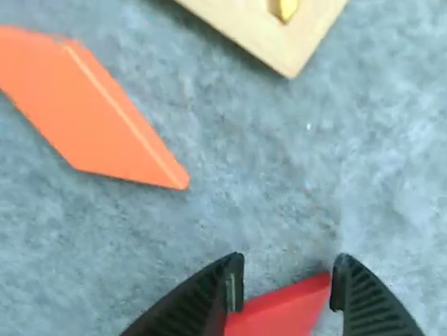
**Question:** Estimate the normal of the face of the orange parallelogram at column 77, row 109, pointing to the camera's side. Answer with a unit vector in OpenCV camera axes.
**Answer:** (-0.18, 0.39, -0.90)

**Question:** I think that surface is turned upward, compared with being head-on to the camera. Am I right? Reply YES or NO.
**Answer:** NO

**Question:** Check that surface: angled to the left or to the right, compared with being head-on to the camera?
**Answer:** To the left

